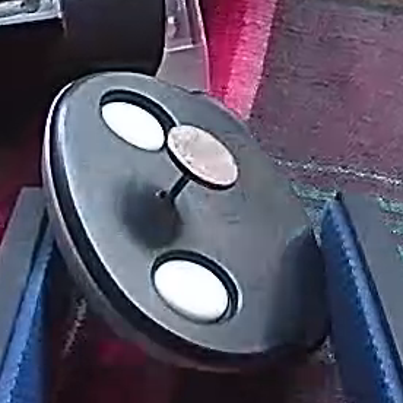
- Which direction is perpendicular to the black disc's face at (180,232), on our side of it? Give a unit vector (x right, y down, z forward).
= (0.46, -0.58, -0.67)
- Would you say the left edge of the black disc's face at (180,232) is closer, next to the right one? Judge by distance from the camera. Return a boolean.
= True
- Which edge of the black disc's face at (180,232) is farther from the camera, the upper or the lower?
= Upper
